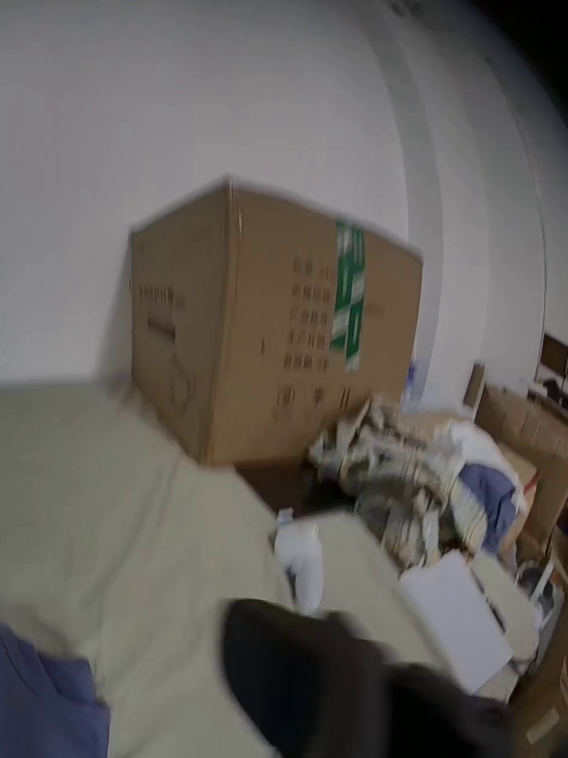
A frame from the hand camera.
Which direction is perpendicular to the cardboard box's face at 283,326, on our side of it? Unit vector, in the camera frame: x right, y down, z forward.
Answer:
[0.57, 0.31, -0.77]
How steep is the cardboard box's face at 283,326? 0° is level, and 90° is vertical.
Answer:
0°
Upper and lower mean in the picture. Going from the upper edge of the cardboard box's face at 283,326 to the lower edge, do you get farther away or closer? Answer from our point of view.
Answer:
Farther away
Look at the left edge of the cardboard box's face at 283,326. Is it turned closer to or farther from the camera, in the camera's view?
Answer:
Closer to the camera
